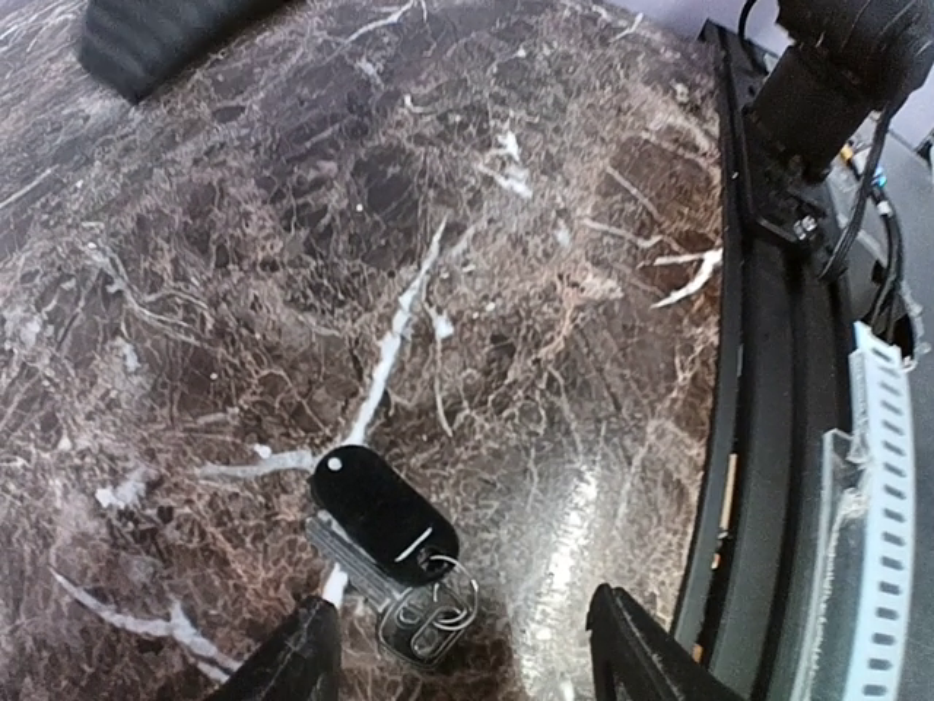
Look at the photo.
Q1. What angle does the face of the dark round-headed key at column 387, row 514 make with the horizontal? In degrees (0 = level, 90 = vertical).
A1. 4 degrees

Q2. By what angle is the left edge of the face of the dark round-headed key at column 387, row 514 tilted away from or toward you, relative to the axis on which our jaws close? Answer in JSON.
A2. {"direction": "toward", "degrees": 6}

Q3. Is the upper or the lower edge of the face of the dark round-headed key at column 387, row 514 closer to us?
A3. the lower edge

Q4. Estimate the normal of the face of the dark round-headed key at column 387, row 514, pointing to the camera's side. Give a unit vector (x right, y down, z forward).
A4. (0.10, -0.50, -0.86)

